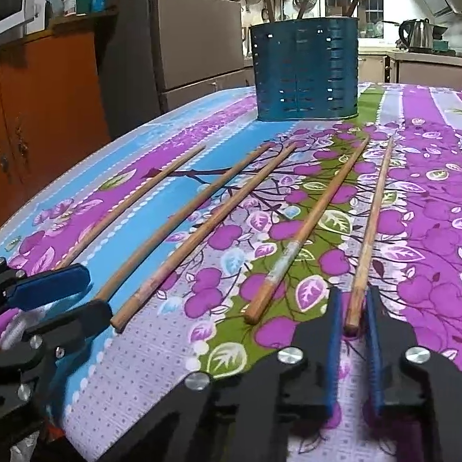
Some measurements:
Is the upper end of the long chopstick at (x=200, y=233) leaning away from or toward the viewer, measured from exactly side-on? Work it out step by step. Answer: Ends: upper (x=297, y=145); lower (x=115, y=329)
Axis, lower to upper (right, down, forward): (0.54, -0.57, 0.62)
Result: away
